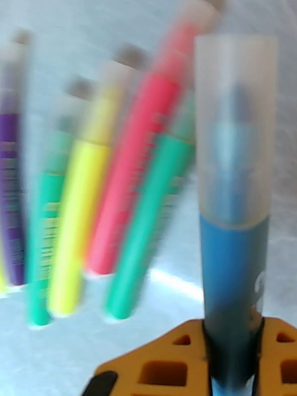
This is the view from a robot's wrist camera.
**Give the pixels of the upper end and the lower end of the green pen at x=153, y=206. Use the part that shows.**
x=197, y=91 and x=116, y=320

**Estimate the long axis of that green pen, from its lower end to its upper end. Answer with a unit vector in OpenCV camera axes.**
[0.33, -0.91, -0.27]

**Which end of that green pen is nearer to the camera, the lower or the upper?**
The upper end.

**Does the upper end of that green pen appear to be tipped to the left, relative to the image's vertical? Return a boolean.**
False

